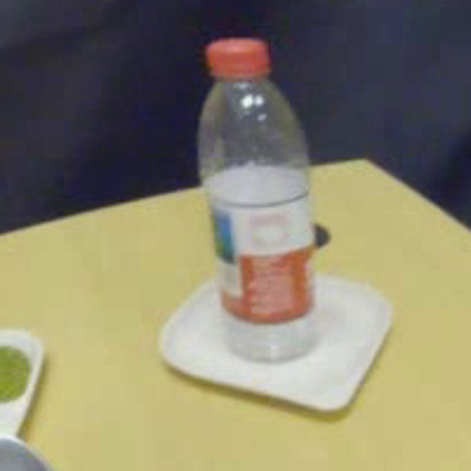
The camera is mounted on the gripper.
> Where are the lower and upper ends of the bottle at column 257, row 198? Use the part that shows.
column 270, row 361 and column 233, row 39
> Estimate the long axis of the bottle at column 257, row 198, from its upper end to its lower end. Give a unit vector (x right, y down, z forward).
x=0.07, y=0.94, z=0.34
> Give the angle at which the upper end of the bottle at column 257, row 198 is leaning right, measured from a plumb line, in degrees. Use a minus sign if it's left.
2
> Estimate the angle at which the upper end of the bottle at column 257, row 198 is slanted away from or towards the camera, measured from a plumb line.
6° away from the camera
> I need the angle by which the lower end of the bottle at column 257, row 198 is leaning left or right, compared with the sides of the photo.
7° right
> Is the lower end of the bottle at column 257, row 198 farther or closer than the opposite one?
Farther
